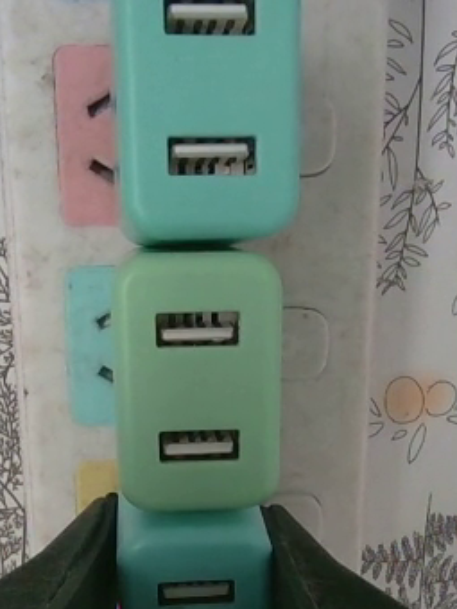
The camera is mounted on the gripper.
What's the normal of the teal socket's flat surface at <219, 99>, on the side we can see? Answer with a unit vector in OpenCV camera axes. (0.15, 0.07, -0.99)
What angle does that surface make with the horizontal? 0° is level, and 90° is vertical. 2 degrees
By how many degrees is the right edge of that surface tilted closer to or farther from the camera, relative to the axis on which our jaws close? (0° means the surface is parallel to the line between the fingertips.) 6 degrees farther
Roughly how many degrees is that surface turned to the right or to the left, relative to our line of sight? 8 degrees right
